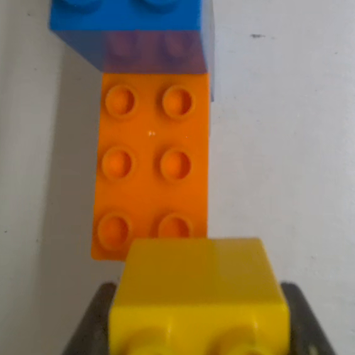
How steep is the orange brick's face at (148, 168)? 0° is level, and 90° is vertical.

2°

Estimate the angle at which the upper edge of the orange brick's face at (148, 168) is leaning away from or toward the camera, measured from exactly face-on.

toward by 8°

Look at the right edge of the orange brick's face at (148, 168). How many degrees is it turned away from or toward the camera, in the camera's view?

toward by 8°

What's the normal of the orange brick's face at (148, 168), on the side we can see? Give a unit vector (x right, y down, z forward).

[-0.08, 0.16, -0.98]

